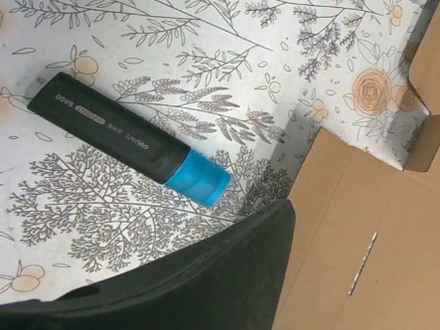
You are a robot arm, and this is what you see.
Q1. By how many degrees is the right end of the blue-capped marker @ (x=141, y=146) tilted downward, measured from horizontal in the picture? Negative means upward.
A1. 30

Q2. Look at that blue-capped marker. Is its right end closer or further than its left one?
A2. Further.

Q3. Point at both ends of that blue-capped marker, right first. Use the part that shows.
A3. (x=223, y=193) and (x=41, y=89)

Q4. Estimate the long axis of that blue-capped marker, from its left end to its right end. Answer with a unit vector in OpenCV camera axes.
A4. x=0.79, y=0.53, z=0.31

